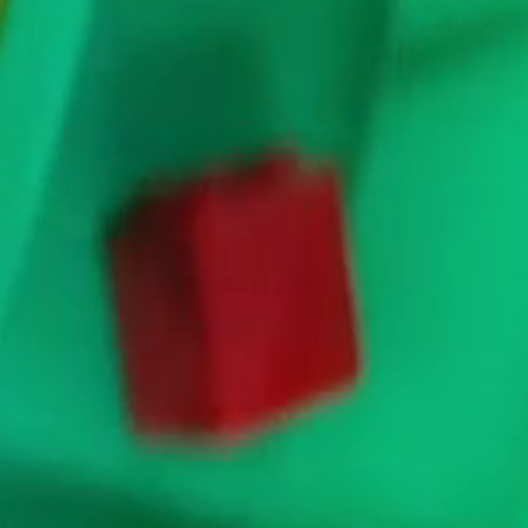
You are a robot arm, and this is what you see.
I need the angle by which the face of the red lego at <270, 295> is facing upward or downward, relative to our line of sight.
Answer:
0 deg
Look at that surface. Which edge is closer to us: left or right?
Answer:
The left edge
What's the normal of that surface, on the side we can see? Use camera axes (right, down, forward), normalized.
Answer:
(0.54, -0.02, -0.84)
